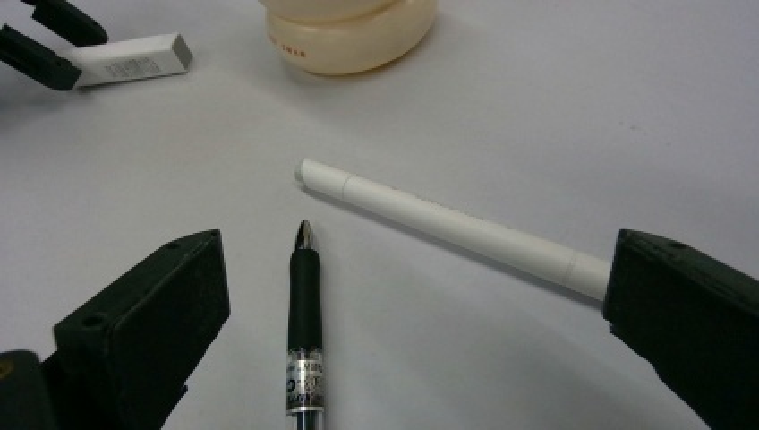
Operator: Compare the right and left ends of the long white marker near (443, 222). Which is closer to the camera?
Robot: right
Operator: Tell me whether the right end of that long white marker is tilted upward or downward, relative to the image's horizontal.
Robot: down
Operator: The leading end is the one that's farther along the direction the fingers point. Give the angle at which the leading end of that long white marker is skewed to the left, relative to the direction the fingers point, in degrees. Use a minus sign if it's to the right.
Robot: 60
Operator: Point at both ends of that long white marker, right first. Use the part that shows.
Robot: (608, 283) and (296, 168)
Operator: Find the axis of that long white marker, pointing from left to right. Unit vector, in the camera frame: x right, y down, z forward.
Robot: [0.85, 0.33, -0.40]
